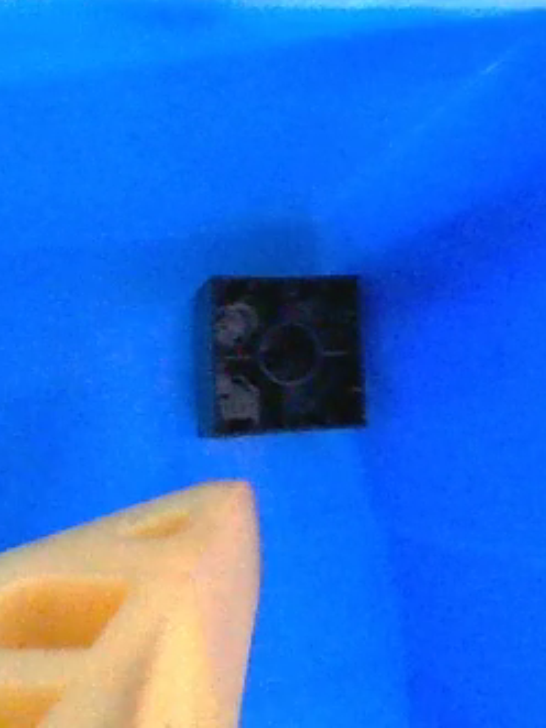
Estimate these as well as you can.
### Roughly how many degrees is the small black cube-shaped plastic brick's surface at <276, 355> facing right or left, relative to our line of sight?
right by 7°

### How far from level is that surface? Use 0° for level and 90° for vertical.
13°

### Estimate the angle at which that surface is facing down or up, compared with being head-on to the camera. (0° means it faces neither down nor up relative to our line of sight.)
down by 1°

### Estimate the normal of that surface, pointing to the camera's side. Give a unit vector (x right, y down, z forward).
(0.11, 0.02, -0.99)

